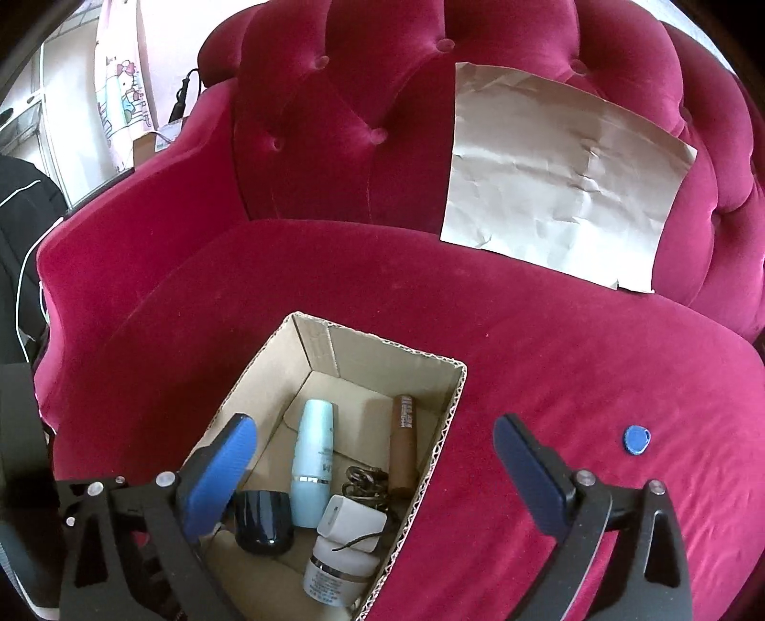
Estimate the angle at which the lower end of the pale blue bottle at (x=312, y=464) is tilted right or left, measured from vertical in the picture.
left by 6 degrees
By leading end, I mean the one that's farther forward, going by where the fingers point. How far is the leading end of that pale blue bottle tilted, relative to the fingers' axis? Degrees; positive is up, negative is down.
41
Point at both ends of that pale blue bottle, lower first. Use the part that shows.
(x=306, y=528) and (x=320, y=399)
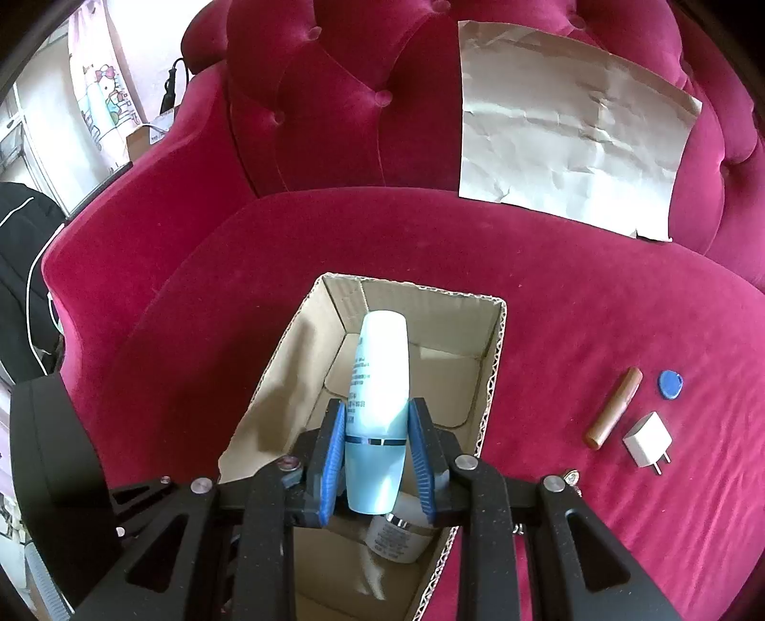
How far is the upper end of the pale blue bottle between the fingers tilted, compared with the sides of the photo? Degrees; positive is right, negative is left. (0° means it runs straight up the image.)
5
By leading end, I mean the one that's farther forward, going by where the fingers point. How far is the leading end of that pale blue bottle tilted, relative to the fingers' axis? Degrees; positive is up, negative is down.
59
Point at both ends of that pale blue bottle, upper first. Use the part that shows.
(x=387, y=310) and (x=368, y=514)
